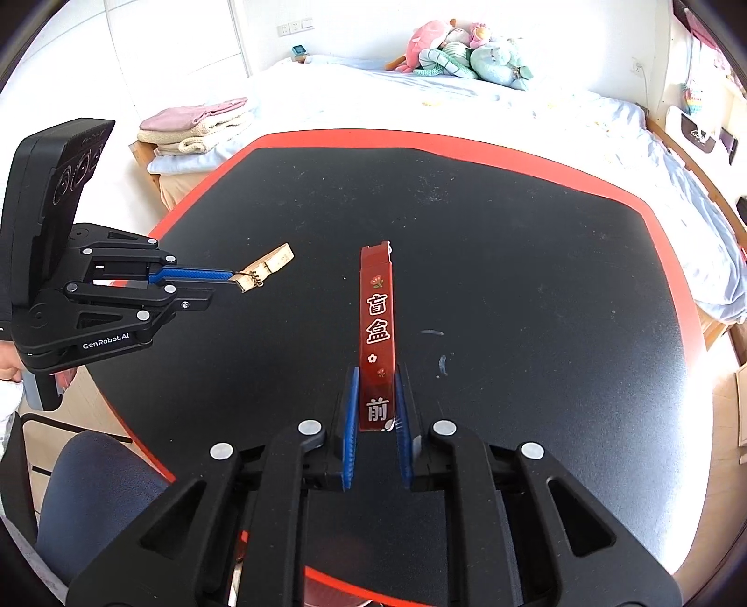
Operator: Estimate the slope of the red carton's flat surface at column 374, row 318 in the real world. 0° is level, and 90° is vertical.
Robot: 17 degrees
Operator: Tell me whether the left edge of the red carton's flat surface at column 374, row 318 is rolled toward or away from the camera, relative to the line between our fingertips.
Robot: Away from the camera
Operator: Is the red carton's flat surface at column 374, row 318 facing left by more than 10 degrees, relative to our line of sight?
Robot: Yes
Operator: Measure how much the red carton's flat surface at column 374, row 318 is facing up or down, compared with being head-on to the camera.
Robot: 28 degrees up
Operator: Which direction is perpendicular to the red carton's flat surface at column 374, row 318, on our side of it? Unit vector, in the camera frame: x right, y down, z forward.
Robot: x=-0.38, y=-0.48, z=-0.79
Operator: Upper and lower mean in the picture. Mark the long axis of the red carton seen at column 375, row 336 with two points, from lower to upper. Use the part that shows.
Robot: column 375, row 432 and column 375, row 240
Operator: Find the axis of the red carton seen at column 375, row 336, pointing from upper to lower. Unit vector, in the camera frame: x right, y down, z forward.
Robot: x=0.00, y=0.86, z=-0.50
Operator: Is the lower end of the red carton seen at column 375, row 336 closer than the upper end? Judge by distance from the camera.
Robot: Yes
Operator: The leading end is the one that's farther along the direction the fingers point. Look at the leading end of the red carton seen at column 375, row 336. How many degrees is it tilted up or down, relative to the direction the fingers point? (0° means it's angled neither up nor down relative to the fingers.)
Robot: 45 degrees up
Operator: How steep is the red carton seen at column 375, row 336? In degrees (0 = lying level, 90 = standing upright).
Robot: 4 degrees
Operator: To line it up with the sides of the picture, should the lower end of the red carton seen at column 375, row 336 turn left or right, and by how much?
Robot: 0 degrees
